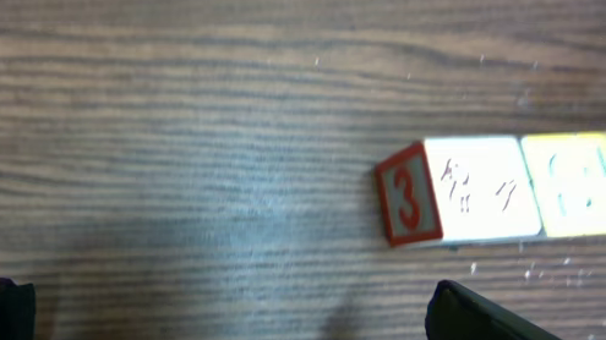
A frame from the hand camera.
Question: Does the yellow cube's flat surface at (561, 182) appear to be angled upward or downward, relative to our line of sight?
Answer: up

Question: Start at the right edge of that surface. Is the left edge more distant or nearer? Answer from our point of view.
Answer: nearer

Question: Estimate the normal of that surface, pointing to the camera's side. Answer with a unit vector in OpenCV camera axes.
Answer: x=0.30, y=-0.25, z=-0.92

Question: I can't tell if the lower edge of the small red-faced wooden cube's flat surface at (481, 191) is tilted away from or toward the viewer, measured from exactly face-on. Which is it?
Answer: toward

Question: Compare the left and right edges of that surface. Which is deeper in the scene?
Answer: right

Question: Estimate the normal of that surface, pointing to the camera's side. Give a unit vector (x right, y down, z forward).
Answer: x=0.29, y=-0.23, z=-0.93

